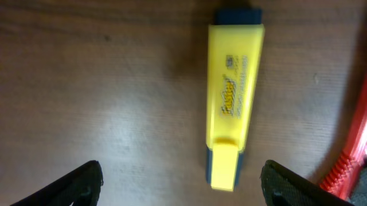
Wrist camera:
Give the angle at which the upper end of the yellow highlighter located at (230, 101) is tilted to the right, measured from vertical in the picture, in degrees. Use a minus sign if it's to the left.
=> 6
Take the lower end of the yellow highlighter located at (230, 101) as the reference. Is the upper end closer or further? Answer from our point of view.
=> Closer.
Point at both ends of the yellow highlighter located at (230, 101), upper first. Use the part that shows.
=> (240, 8) and (220, 190)
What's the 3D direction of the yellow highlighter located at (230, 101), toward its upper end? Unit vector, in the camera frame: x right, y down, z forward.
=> (-0.01, -0.90, -0.43)
